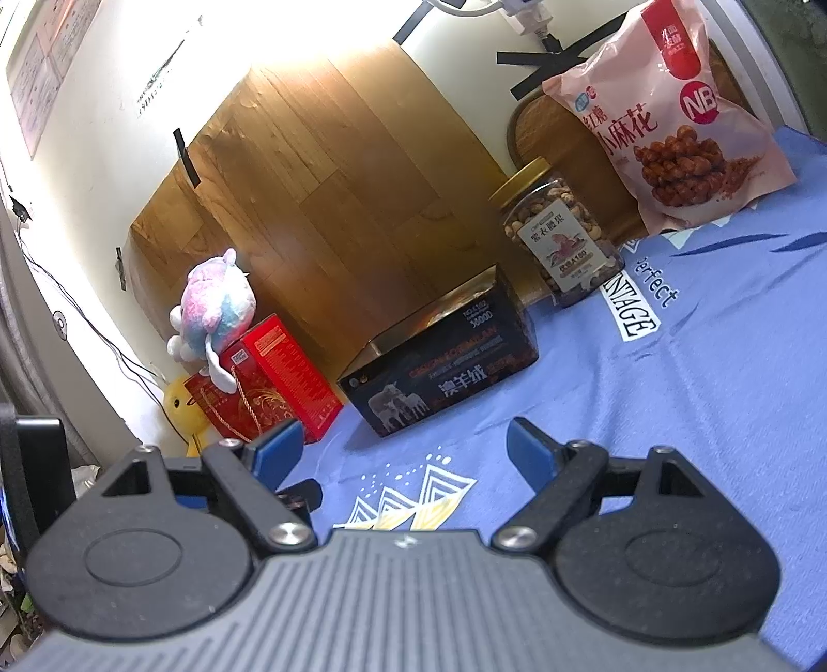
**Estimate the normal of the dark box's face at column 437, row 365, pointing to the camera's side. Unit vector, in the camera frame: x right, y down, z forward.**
(-0.21, 0.37, -0.91)

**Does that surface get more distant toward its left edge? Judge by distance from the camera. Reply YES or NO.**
YES

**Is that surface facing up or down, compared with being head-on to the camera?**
down

